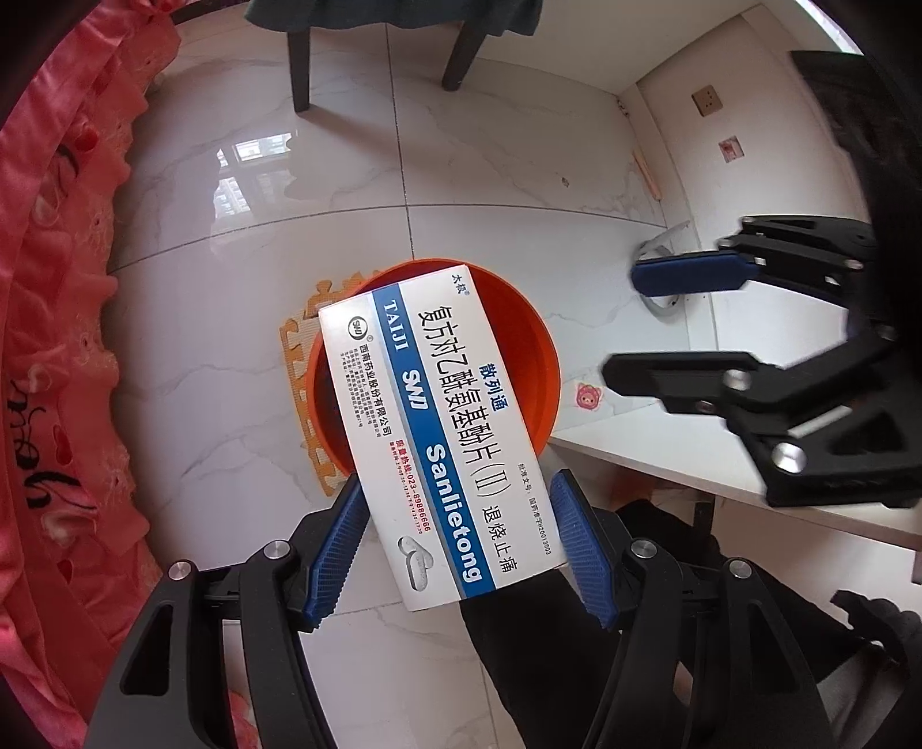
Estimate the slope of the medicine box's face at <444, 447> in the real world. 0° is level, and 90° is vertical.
20 deg

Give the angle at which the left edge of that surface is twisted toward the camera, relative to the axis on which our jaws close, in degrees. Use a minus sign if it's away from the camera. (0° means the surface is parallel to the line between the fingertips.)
0

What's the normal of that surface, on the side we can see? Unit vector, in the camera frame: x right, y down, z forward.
(0.02, -0.22, -0.97)

